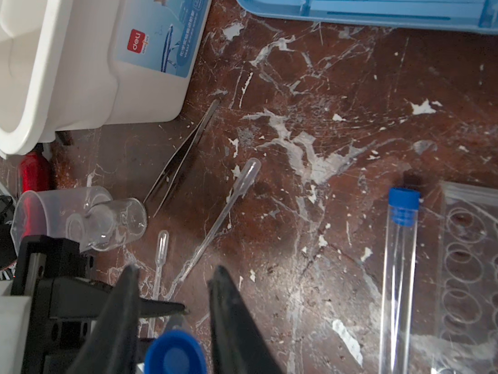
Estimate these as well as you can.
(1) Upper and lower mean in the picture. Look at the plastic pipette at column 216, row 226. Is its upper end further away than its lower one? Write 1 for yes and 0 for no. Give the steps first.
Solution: Ends: upper column 259, row 160; lower column 168, row 299
Axis, lower to upper (right, down, forward): [0.53, -0.73, -0.43]
Result: 0
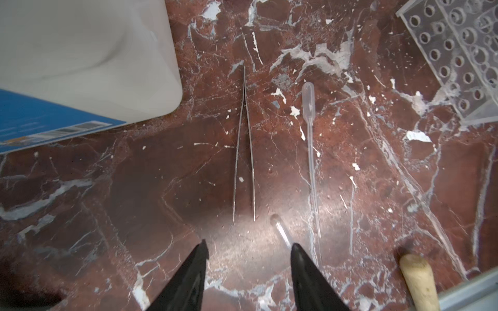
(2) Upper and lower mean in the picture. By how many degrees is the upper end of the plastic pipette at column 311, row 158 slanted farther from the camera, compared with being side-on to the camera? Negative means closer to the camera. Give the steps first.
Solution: Ends: upper column 306, row 82; lower column 316, row 237
Axis, lower to upper (right, down, forward): [-0.08, -1.00, -0.04]
Result: -5
